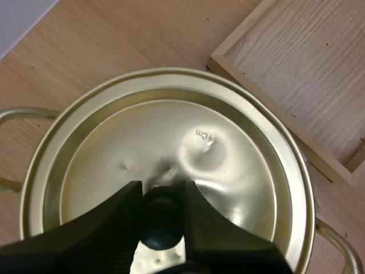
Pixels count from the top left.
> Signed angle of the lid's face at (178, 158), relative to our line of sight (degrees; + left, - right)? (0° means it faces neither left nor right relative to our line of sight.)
4
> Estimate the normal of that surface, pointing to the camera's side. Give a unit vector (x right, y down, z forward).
(-0.06, 0.00, -1.00)
